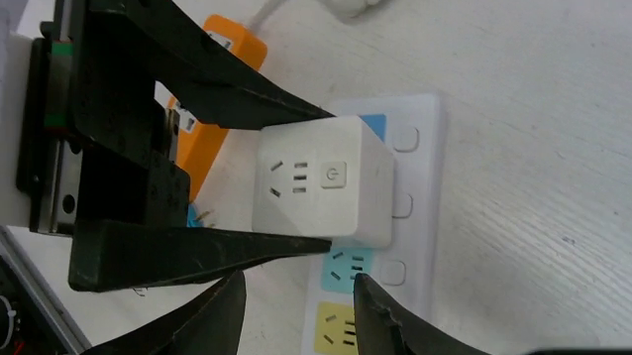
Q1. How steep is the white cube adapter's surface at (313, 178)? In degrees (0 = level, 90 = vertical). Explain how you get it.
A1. Normal (right, down, forward): [-0.44, -0.23, -0.87]
Up: [-0.45, -0.19, -0.87]
Result: 2°

